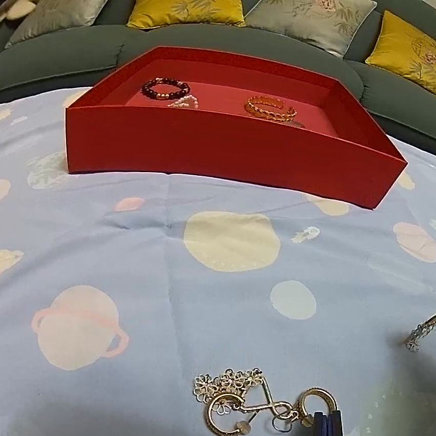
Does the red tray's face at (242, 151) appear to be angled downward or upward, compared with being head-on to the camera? Down.
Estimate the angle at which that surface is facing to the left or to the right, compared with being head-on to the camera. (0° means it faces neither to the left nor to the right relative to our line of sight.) 0 deg.
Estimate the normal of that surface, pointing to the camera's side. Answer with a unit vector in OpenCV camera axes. x=-0.03, y=0.66, z=-0.75
